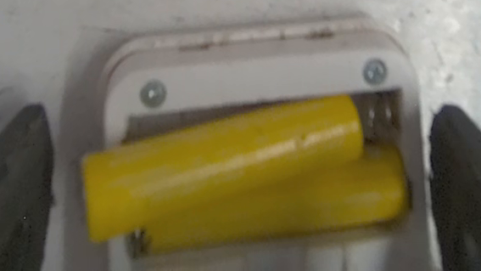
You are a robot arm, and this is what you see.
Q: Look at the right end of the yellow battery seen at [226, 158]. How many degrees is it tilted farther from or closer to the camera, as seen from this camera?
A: 5° farther from the camera
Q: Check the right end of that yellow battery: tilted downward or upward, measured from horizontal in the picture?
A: upward
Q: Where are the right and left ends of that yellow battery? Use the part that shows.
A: [360, 119] and [84, 200]
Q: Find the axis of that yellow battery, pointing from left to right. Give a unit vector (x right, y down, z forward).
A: [0.96, -0.24, 0.11]
